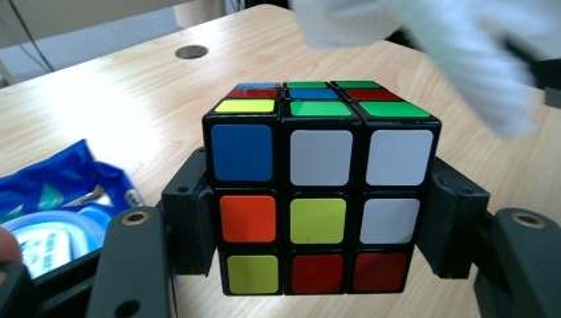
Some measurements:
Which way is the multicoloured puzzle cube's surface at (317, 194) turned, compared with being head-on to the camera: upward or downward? downward
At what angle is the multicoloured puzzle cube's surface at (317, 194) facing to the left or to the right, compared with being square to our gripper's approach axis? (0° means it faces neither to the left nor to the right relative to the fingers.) 0 degrees
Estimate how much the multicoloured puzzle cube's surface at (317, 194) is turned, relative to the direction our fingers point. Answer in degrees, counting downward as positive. 0
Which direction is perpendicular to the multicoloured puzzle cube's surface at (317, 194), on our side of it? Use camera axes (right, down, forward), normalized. [0.00, 0.31, -0.95]
